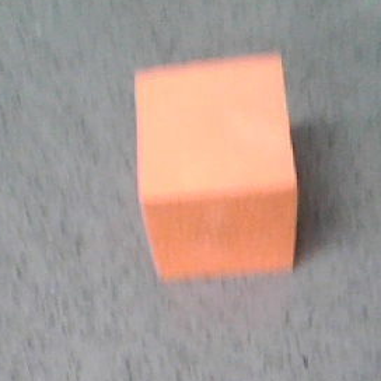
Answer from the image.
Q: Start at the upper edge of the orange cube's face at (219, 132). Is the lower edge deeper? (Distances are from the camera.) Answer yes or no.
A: no
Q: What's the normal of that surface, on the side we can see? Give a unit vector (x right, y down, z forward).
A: (-0.09, -0.60, -0.80)
